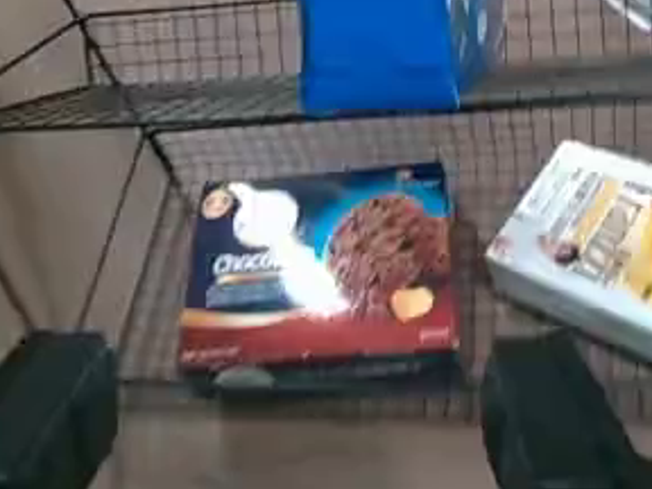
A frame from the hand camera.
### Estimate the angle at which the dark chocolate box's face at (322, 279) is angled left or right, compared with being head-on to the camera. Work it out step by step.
Normal (right, down, forward): (-0.22, -0.53, -0.82)
Result: Left by 15°.

